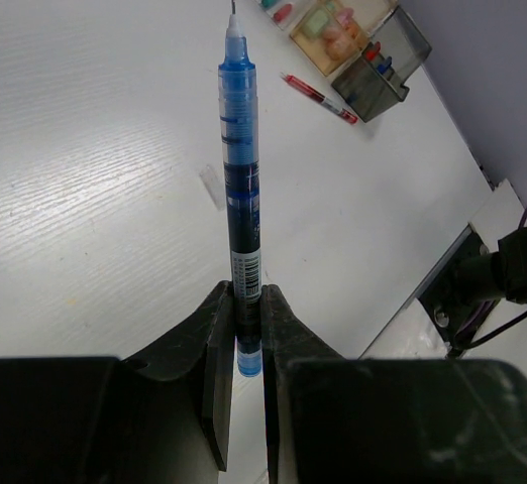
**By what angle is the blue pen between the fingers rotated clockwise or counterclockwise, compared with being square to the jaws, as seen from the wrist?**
0°.

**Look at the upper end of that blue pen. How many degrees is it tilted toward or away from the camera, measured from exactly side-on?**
28° toward.

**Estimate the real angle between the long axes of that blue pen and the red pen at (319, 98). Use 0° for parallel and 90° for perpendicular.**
58°.

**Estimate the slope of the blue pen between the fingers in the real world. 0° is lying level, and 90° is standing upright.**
38°.

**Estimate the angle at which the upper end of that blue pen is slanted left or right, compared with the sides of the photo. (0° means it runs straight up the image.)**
3° left.

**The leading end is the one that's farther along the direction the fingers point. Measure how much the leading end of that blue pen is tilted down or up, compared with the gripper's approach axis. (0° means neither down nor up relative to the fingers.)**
69° up.

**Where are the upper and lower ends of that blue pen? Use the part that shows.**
(234, 0) and (251, 376)

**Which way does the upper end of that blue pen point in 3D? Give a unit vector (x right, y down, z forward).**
[-0.02, -0.87, -0.49]

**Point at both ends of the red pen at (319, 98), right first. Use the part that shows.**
(356, 122) and (282, 74)

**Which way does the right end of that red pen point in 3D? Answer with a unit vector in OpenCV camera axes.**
[0.83, 0.34, 0.44]

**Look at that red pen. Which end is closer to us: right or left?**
Left.

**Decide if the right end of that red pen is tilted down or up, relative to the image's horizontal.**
Down.

